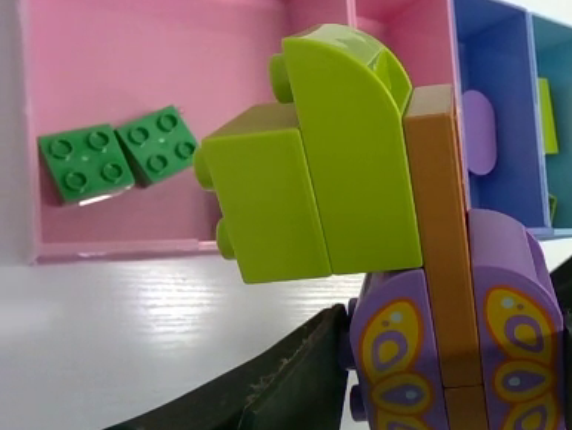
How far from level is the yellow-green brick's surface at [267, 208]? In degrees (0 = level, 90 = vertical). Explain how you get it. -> Normal (right, down, forward): (-0.29, 0.35, -0.89)
Up: (0.40, -0.15, -0.90)
Result: 50°.
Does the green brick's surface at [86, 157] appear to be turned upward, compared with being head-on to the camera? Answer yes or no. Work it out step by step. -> Normal (right, down, forward): (0.39, -0.12, -0.91)
Result: Yes.
